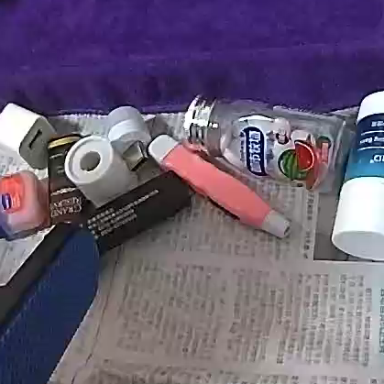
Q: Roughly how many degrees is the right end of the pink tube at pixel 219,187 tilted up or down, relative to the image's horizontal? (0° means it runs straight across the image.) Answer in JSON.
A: {"direction": "down", "degrees": 34}
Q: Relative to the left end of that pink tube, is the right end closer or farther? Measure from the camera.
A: closer
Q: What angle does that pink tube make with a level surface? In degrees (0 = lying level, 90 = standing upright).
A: 1°
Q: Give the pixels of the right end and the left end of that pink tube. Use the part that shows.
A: 288,232 and 152,140
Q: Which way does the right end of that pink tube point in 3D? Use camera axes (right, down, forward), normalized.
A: [0.72, 0.50, -0.48]
